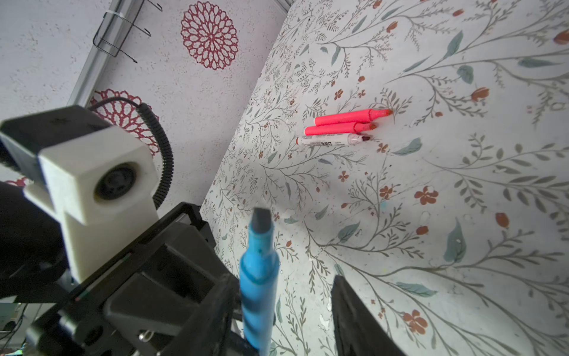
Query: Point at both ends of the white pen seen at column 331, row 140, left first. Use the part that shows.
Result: column 296, row 142 and column 370, row 138
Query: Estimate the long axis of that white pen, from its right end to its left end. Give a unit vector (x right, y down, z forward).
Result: (-0.60, -0.10, 0.79)
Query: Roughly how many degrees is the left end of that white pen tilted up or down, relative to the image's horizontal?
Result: 3 degrees down.
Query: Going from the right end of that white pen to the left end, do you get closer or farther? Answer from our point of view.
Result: Farther.
